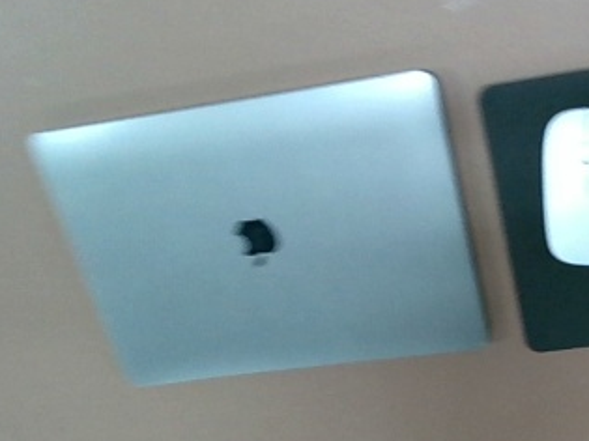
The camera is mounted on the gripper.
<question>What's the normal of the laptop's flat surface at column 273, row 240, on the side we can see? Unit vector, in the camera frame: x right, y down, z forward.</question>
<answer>(-0.36, 0.33, -0.87)</answer>
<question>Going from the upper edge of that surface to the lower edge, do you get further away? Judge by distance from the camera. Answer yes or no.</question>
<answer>Yes.</answer>
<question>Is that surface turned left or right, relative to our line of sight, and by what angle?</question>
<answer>Left by 24 deg.</answer>
